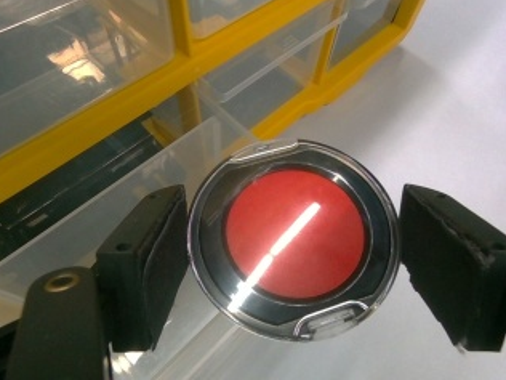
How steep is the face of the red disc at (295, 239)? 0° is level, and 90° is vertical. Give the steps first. Normal (right, down, forward): x=0.00, y=-0.43, z=-0.90
Up: x=0.06, y=-0.48, z=-0.88
Result: 4 degrees.
